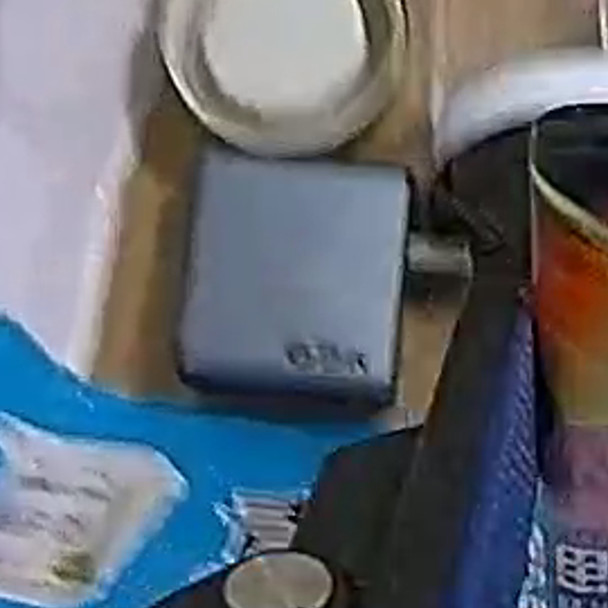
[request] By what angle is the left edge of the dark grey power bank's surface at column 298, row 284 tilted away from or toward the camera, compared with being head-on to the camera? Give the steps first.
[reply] Normal (right, down, forward): x=-0.08, y=-0.15, z=-0.98
Result: away by 5°
